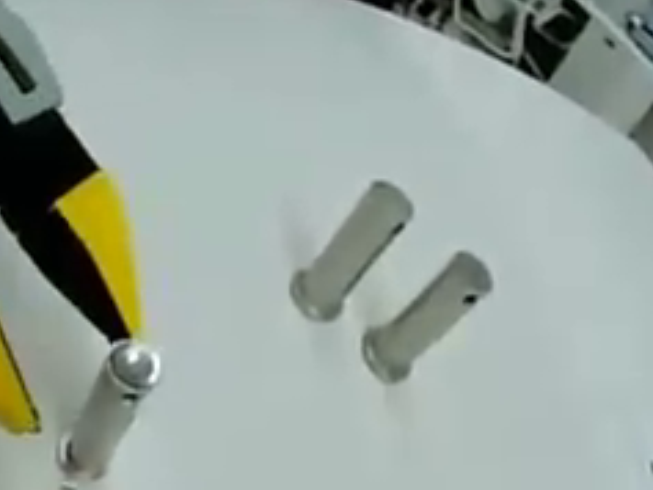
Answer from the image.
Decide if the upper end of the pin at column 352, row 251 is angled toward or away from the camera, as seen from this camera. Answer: toward
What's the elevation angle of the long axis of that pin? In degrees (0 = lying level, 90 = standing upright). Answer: 89 degrees
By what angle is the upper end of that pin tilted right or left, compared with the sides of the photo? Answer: right by 38 degrees
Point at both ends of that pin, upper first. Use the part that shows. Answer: column 399, row 189 and column 303, row 312
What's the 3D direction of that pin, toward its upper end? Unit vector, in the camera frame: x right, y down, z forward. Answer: [0.49, -0.64, -0.60]
